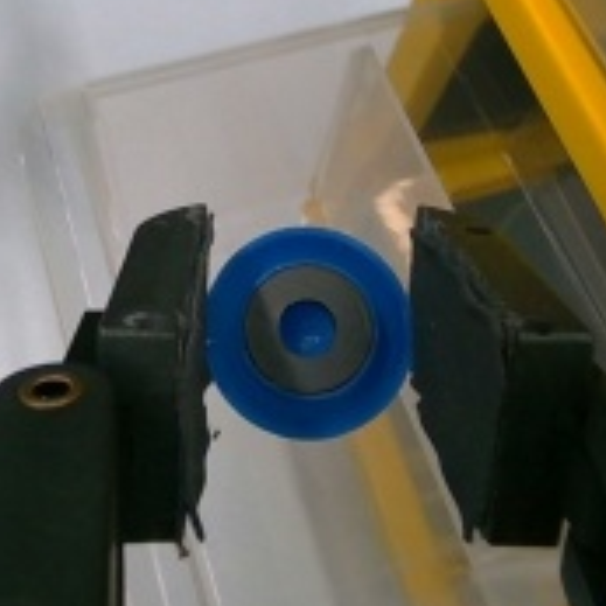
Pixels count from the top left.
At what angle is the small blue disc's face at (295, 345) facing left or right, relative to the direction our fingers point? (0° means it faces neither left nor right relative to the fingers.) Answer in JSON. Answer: {"direction": "left", "degrees": 7}
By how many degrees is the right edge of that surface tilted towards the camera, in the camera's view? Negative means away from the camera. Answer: 1
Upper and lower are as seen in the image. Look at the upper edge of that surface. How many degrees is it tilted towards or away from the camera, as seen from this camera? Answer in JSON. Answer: {"direction": "away", "degrees": 3}
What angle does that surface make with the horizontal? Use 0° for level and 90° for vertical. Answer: 18°
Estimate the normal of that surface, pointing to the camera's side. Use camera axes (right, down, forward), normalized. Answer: x=-0.01, y=-0.11, z=-0.99
